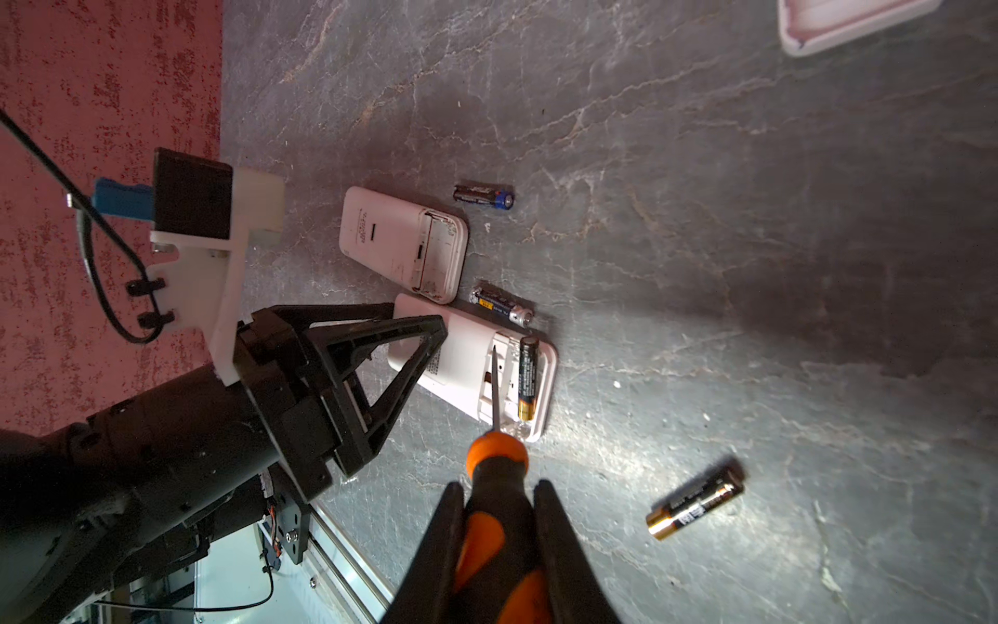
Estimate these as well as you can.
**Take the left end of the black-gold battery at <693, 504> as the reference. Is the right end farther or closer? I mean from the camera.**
closer

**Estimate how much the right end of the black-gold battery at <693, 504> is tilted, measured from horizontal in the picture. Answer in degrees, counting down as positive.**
-30

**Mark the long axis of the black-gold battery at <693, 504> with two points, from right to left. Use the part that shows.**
<740, 476> and <648, 530>

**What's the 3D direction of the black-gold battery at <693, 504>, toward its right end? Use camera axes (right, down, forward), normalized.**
[0.56, -0.68, -0.47]

